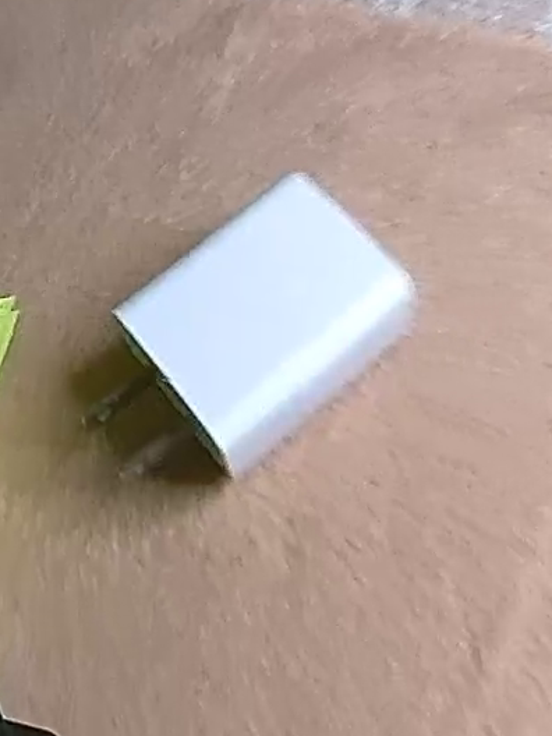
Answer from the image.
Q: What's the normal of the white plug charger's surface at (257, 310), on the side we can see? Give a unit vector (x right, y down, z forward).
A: [-0.02, -0.37, -0.93]
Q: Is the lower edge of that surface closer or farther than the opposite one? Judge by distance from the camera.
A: closer
